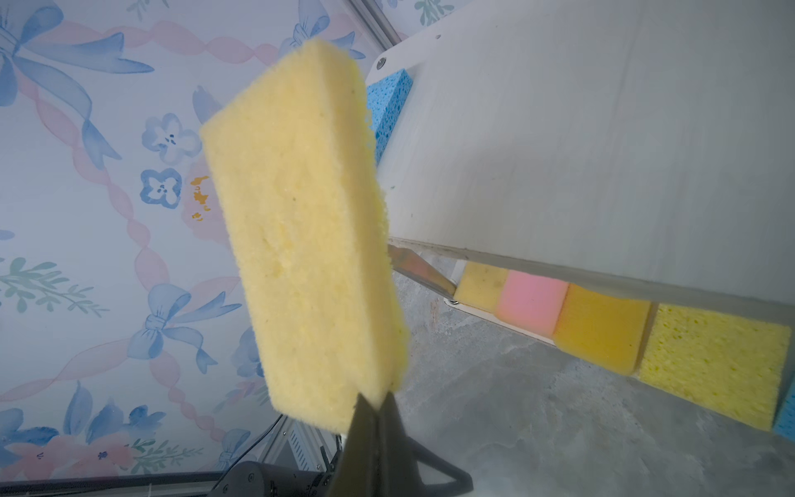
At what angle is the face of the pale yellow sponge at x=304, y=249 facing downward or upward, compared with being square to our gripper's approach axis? up by 14 degrees
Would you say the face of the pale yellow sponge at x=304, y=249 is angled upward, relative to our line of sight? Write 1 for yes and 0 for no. 0
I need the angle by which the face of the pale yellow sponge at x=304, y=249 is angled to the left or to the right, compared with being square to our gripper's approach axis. left by 34 degrees
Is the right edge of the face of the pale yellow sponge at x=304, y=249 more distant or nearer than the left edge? nearer
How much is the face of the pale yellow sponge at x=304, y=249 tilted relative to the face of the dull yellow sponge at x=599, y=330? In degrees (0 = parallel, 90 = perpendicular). 36 degrees
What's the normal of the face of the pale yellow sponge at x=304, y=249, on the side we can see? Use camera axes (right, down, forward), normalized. [-0.48, 0.19, -0.86]
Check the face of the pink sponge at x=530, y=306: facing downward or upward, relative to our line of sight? up
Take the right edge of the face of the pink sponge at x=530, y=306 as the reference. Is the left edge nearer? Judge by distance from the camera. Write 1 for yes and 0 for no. 0
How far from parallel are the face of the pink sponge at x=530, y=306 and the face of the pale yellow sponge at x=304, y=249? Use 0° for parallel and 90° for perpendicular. 36 degrees
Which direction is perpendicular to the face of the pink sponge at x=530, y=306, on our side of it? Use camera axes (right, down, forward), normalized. [-0.63, -0.39, -0.67]
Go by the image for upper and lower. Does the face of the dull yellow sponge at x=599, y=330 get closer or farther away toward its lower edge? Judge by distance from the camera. closer
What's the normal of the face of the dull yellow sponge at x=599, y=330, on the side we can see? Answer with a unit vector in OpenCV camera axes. [-0.60, -0.39, -0.70]
